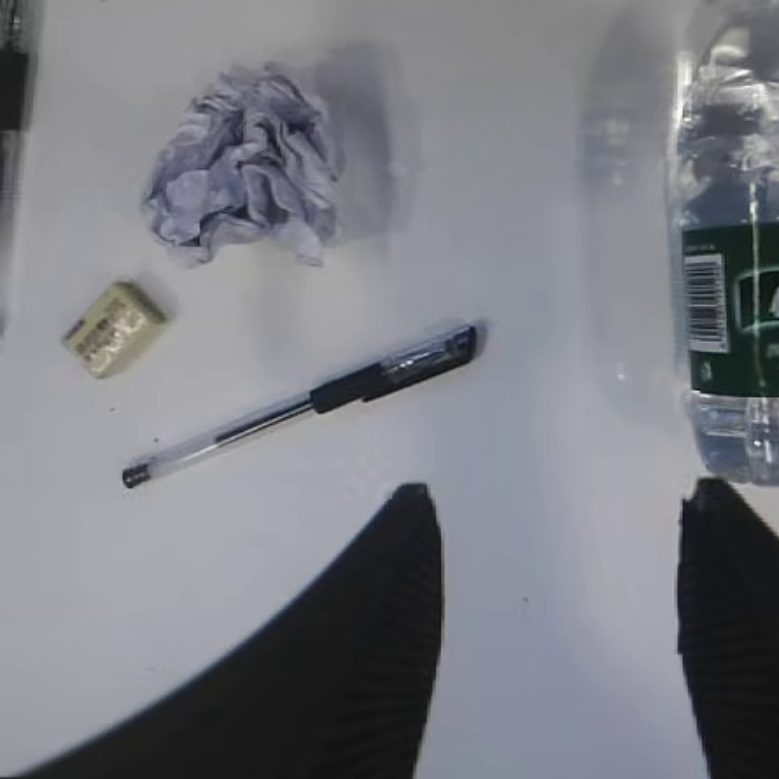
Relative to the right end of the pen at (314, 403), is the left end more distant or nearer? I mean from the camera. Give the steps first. Ends: left (121, 477); right (482, 339)
Axis, right to left (right, down, forward): (-0.87, 0.33, 0.35)
Result: More distant.
